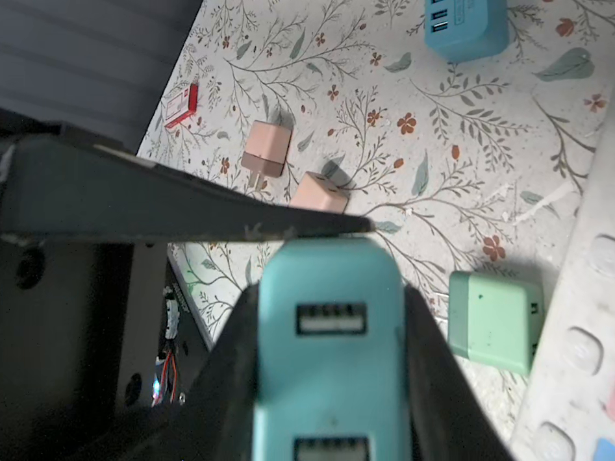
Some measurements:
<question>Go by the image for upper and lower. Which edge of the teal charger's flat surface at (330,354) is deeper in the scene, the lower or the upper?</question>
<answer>the lower edge</answer>
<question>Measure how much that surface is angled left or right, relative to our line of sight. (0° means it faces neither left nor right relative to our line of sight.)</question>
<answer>0°</answer>
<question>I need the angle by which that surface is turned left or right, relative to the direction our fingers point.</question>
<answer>left by 1°</answer>
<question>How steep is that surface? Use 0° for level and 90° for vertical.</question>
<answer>45°</answer>
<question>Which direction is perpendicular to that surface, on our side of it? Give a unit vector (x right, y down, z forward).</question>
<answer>[-0.06, 0.08, -1.00]</answer>
